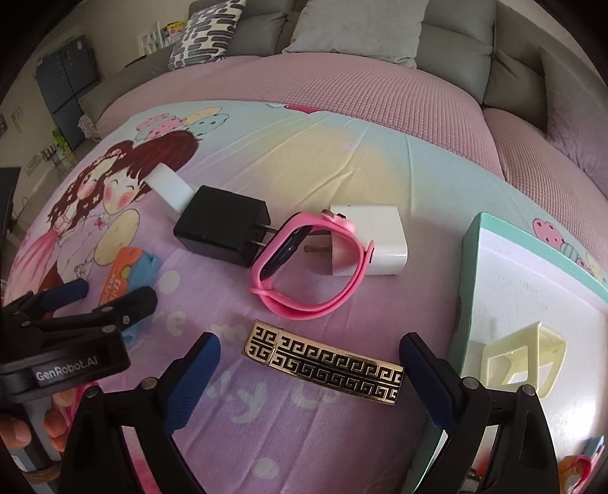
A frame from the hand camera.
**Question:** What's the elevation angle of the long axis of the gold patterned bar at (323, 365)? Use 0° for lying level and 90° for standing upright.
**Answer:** 1 degree

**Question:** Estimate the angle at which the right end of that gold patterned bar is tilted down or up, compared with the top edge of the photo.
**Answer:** Down by 20 degrees

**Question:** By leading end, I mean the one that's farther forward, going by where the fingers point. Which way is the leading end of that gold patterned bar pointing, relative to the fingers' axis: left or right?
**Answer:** Left

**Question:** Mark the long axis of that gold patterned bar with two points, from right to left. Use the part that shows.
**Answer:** (400, 389) and (249, 334)

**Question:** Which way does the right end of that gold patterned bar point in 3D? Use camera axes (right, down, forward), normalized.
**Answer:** x=0.92, y=0.28, z=-0.27

